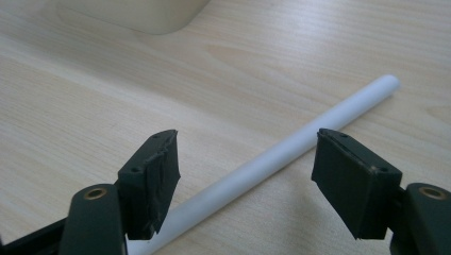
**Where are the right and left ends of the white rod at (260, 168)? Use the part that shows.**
(396, 78) and (128, 253)

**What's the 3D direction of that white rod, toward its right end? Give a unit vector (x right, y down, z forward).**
x=0.84, y=-0.50, z=0.20

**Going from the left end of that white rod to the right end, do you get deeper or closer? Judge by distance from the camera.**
deeper

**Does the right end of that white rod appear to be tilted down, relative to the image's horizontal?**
no

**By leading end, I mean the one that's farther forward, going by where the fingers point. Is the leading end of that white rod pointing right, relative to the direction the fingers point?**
yes

